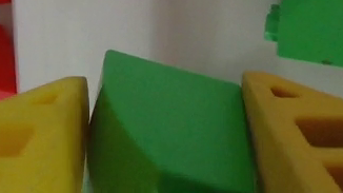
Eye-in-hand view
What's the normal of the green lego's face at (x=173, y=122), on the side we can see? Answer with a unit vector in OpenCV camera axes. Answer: x=0.13, y=-0.77, z=-0.63
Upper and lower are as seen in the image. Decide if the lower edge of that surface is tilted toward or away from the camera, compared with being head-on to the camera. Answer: toward the camera
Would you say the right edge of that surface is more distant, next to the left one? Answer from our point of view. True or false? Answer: true
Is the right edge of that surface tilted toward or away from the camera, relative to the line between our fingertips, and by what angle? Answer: away from the camera by 8 deg
